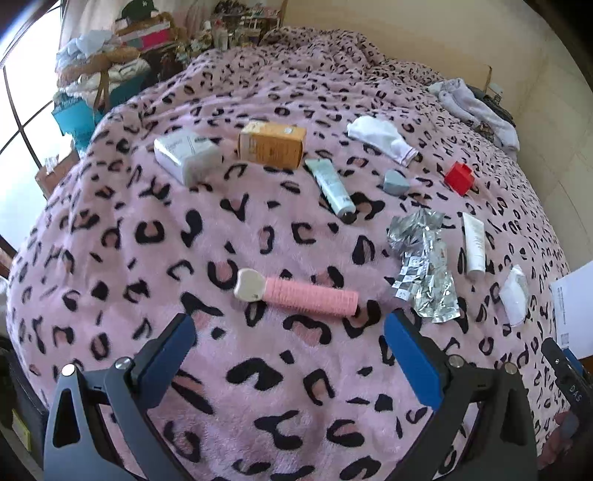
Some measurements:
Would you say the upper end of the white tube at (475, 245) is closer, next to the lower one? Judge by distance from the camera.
No.

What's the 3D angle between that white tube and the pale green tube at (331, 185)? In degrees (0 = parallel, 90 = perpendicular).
38°.

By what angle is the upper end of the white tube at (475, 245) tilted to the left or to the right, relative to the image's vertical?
4° left.

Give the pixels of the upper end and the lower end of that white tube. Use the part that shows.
(472, 211) and (476, 280)

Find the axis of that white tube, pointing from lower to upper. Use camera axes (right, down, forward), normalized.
[0.40, -0.77, 0.50]

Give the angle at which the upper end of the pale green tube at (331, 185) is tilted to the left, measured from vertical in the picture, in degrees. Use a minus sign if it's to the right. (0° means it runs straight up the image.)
30

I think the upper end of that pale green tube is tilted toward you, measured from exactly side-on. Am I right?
No.

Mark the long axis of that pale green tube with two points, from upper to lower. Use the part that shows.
(313, 154) and (349, 217)

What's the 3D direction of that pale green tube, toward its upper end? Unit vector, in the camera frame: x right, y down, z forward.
[-0.25, -0.78, 0.57]

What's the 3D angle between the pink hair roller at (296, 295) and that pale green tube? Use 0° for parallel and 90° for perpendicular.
68°.

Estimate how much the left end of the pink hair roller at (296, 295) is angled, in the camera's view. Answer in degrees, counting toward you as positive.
7

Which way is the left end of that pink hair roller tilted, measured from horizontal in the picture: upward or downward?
Up.

